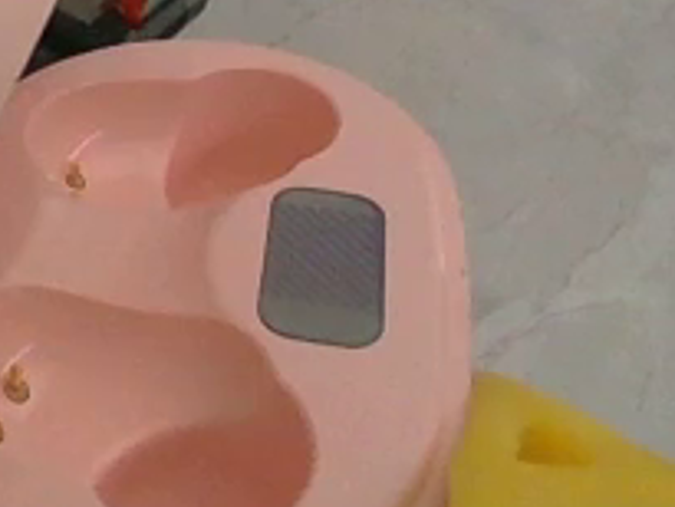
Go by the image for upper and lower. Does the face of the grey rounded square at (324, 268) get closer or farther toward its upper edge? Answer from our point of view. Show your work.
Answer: Normal (right, down, forward): x=0.15, y=-0.74, z=-0.65
Result: Farther.
